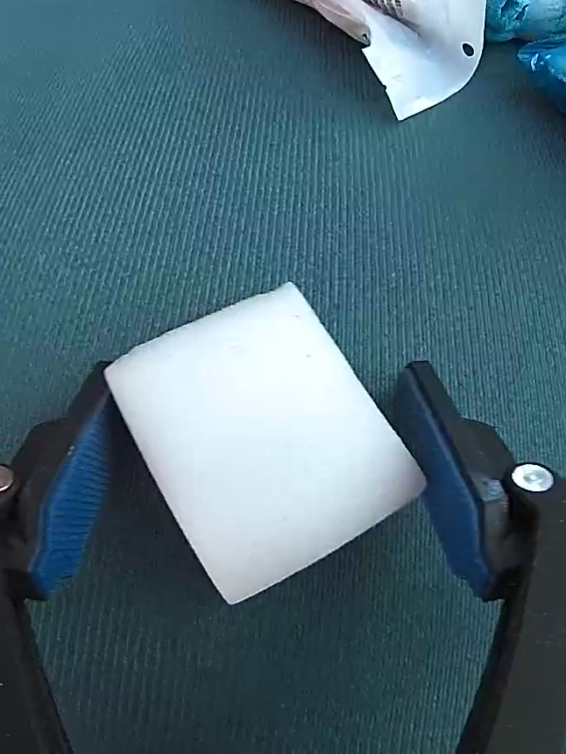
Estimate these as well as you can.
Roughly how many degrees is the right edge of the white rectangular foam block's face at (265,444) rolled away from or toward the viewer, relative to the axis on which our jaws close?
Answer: Away by 1°.
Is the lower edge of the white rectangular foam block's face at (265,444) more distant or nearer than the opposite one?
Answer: Nearer.
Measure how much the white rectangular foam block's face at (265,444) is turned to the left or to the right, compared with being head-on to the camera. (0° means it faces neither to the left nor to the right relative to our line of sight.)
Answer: Right by 2°.
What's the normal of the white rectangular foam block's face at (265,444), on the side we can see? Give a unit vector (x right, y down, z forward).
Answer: (0.06, -0.30, -0.95)
